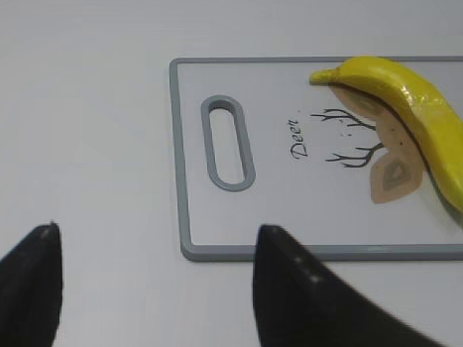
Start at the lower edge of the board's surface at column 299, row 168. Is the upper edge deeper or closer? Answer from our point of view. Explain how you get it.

Normal (right, down, forward): x=0.12, y=-0.59, z=-0.80
Result: Deeper

